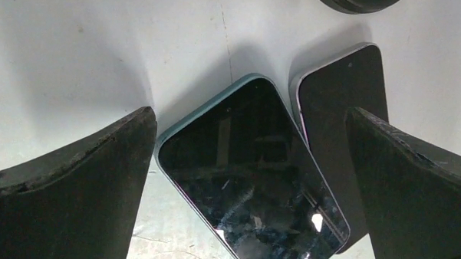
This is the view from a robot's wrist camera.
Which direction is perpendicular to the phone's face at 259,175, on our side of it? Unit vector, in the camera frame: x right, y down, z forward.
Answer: x=0.43, y=0.33, z=-0.84
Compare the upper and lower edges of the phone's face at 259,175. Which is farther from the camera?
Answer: lower
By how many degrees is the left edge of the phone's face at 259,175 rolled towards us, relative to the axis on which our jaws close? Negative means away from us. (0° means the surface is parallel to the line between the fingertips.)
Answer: 29
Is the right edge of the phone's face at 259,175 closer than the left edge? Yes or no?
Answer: no
